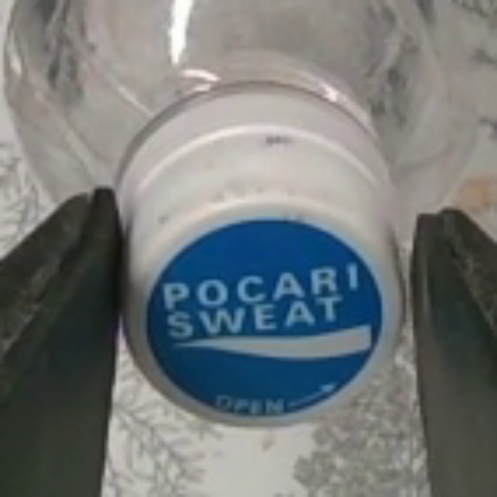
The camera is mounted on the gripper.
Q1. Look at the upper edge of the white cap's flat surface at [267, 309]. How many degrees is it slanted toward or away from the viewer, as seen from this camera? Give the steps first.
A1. Normal (right, down, forward): x=0.02, y=0.53, z=-0.85
Result: toward the viewer by 35 degrees

